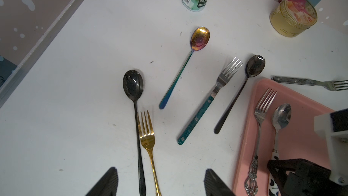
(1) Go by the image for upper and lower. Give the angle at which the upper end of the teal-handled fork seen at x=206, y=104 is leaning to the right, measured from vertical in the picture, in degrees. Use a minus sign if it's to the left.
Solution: 35
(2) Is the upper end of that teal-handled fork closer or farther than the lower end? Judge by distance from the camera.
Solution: farther
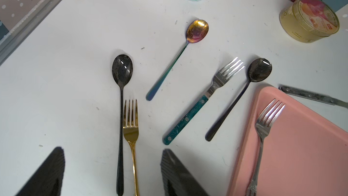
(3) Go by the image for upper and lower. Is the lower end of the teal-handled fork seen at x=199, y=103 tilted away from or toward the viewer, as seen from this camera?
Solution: toward
